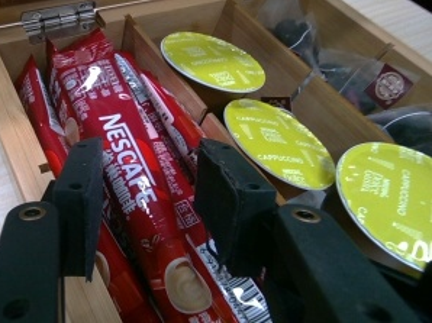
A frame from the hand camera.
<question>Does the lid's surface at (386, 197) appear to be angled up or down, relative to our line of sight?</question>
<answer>Up</answer>
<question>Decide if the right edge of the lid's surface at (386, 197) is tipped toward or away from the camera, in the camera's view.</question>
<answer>Away</answer>
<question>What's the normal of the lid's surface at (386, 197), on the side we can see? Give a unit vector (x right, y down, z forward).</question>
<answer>(0.24, -0.56, -0.79)</answer>
